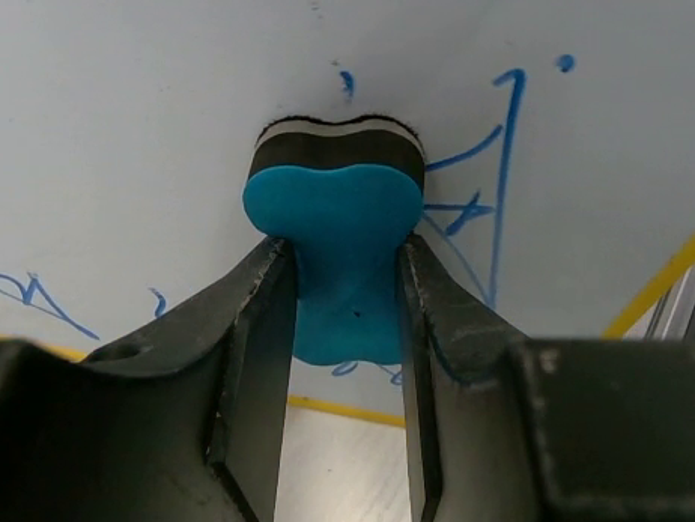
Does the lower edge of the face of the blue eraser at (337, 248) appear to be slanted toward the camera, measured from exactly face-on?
no
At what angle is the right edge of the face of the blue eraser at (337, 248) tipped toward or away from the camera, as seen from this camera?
toward the camera by 7 degrees
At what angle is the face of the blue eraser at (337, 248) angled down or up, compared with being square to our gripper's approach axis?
up by 20 degrees
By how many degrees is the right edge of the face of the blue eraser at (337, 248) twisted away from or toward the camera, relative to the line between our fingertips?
toward the camera by 2 degrees
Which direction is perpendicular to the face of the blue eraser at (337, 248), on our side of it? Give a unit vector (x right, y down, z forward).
(-0.08, 0.62, -0.78)
